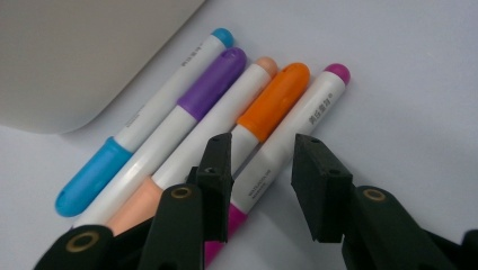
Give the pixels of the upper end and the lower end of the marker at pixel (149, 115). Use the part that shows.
(226, 30) and (60, 214)

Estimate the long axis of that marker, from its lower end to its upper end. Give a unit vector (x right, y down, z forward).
x=0.63, y=-0.76, z=0.13

